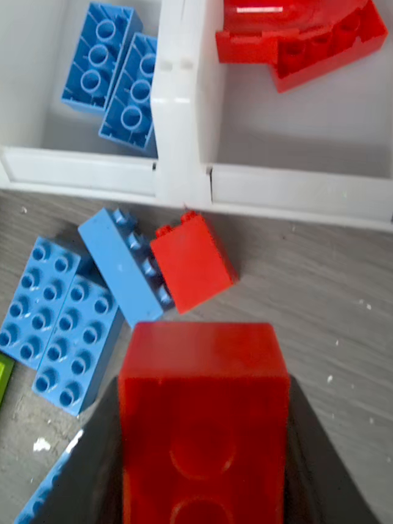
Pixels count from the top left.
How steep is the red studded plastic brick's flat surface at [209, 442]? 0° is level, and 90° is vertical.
22 deg.
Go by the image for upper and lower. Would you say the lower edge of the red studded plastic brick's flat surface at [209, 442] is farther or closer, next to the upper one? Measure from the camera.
Farther.
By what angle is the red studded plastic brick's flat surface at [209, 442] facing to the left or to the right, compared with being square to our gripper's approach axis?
0 deg.
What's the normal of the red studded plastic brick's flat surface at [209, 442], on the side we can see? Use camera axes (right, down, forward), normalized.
[-0.01, 0.34, -0.94]
